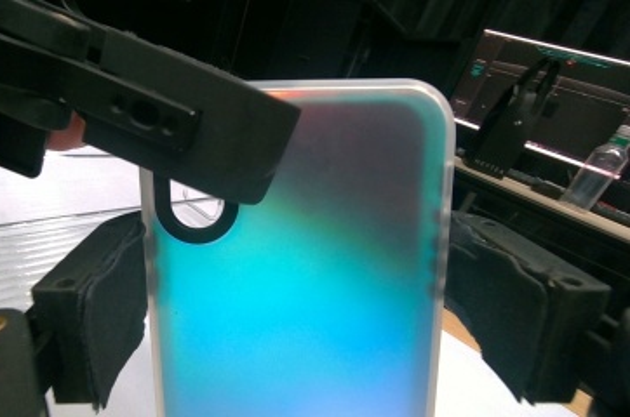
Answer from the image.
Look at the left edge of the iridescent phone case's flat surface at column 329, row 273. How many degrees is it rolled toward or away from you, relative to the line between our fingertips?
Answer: Away by 1 degree.
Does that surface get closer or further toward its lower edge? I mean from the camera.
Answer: Further.
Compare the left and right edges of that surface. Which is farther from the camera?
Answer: Right.
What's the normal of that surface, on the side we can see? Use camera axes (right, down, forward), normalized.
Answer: [0.12, 0.12, -0.99]
